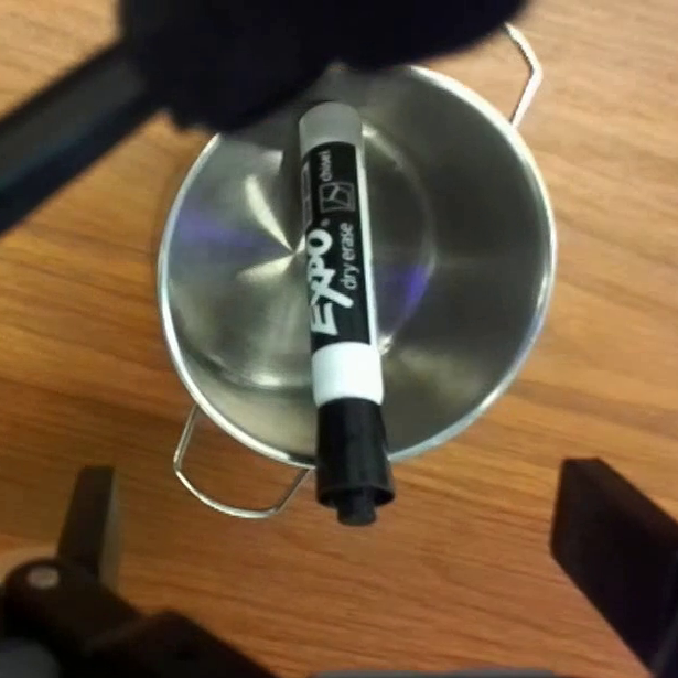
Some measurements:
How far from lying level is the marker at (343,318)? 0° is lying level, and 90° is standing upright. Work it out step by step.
Ends: upper (332,102); lower (353,525)
Axis, lower to upper (right, down, forward): (-0.05, -0.90, 0.43)
Up: (0.26, 0.15, -0.95)
Result: 34 degrees.

